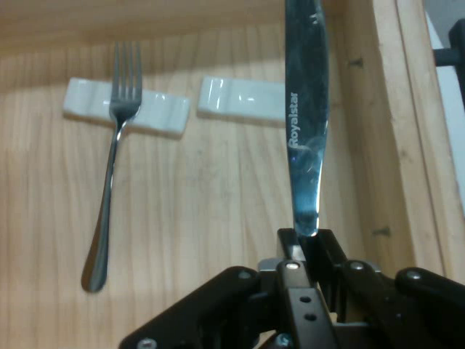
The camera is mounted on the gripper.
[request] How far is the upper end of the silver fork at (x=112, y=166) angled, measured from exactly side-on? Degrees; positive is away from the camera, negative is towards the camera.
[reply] 5
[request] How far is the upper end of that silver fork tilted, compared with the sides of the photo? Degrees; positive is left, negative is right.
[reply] -10
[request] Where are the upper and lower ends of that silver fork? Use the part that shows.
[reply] (x=133, y=42) and (x=89, y=291)
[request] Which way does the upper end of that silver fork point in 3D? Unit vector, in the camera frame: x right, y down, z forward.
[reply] x=0.14, y=-0.98, z=0.11
